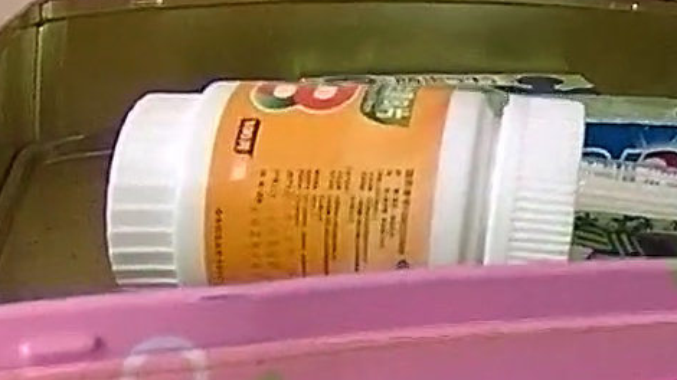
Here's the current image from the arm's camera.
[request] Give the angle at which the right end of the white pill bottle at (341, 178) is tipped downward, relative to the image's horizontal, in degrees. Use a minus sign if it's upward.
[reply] -2
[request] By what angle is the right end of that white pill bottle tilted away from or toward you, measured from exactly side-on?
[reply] 8 deg toward me
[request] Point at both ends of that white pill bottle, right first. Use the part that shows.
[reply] (581, 176) and (106, 195)
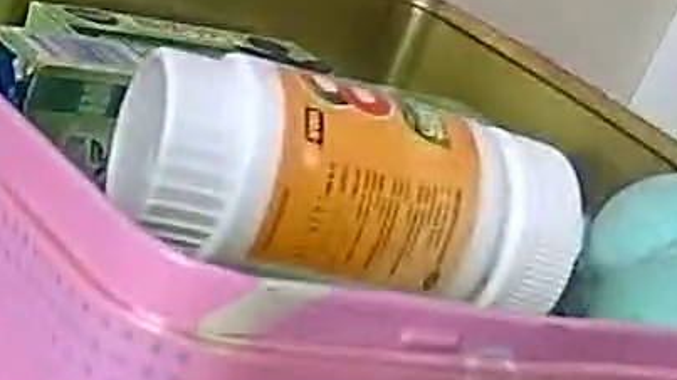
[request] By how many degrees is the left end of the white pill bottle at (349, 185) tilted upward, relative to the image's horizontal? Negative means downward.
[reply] 14
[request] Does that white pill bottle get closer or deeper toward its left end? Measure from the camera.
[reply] closer
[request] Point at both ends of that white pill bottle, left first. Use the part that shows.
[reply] (114, 132) and (581, 247)
